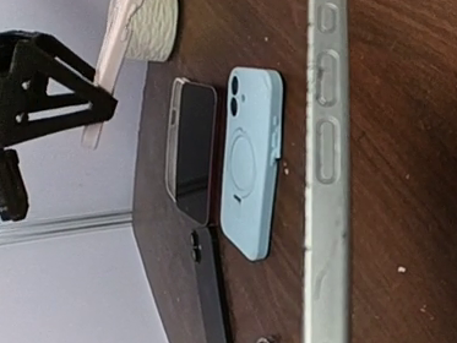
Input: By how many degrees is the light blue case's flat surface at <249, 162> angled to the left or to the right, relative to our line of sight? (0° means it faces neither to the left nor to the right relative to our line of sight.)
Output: to the left by 63°
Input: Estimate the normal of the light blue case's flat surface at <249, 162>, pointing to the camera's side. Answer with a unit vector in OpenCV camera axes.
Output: (-0.91, 0.07, -0.40)
